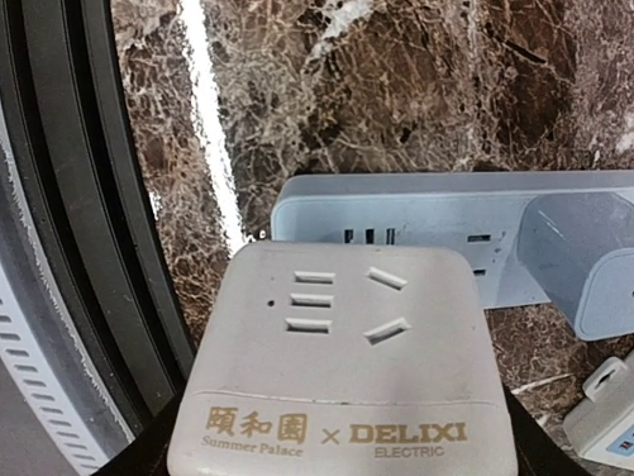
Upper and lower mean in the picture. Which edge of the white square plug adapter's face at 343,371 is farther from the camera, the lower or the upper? Upper
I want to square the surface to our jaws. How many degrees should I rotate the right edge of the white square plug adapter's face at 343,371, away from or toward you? Turn it 1° toward me
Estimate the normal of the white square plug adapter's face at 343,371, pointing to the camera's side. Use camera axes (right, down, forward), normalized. [-0.02, -0.76, -0.65]
